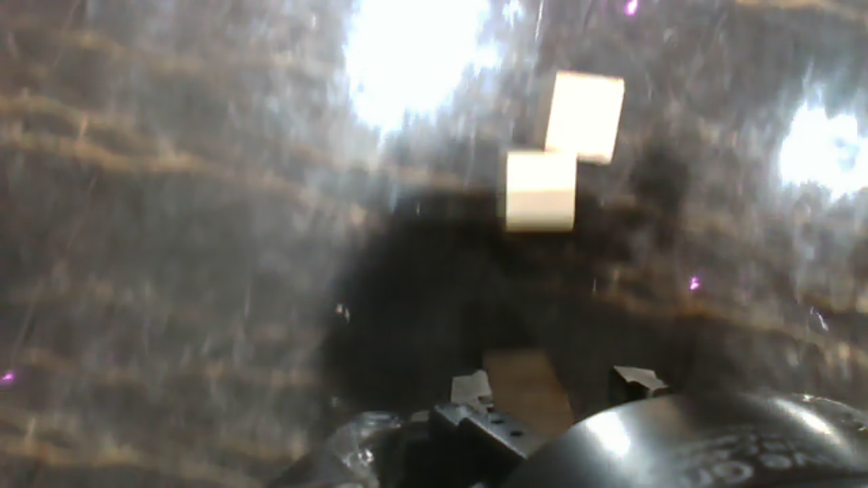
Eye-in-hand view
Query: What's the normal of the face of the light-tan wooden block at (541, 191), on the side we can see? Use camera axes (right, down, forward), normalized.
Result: (0.04, 0.19, -0.98)
